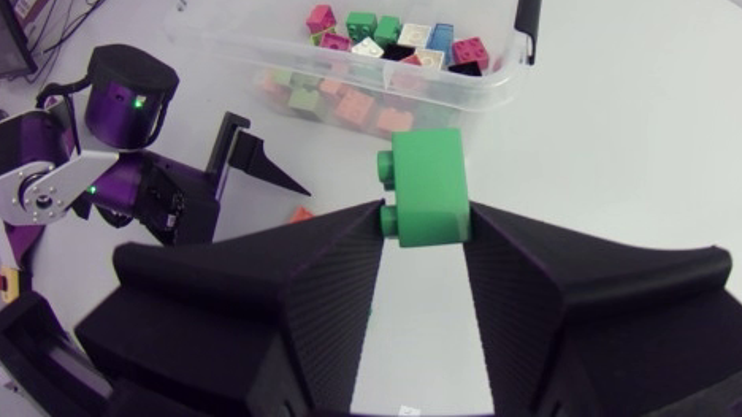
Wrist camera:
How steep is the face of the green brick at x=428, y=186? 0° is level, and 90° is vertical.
10 degrees
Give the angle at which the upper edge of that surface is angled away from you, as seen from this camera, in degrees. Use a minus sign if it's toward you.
6
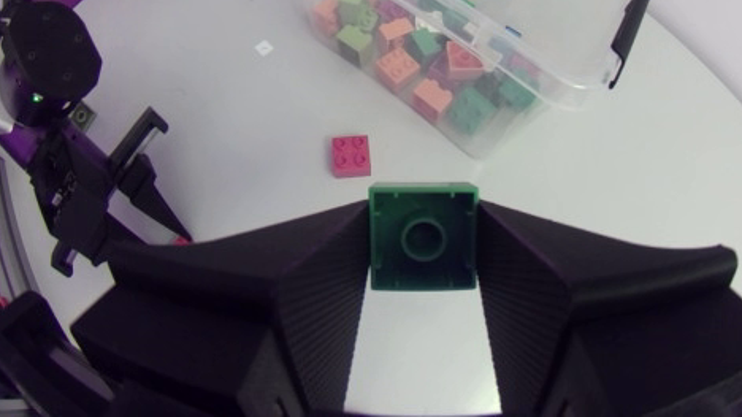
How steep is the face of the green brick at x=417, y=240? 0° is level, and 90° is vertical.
24 degrees
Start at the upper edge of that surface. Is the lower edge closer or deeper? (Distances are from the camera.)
Deeper
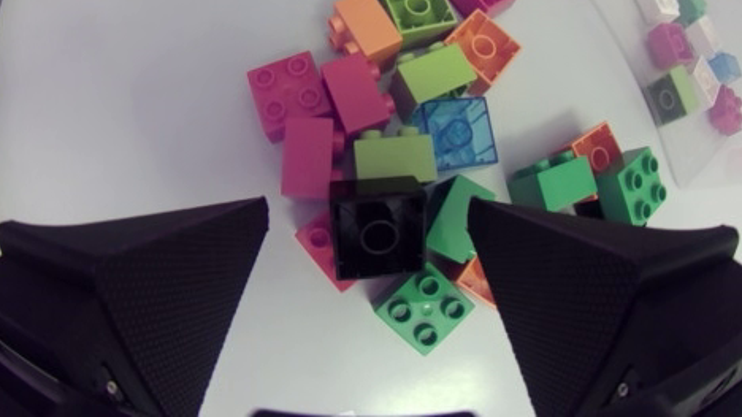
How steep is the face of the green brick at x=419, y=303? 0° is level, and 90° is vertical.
1 degree
